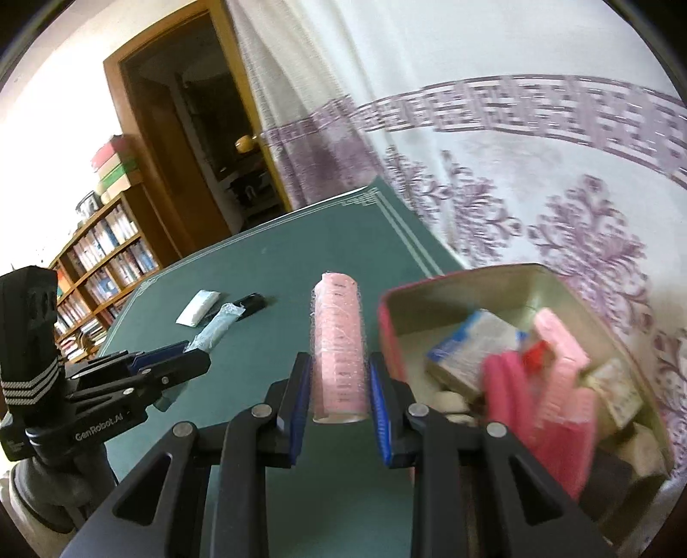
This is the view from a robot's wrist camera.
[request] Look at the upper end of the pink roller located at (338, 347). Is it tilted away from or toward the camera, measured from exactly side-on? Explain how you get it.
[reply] Ends: upper (336, 272); lower (340, 422)
Axis, lower to upper (right, down, forward): x=-0.04, y=-0.76, z=0.65
Result: Away.
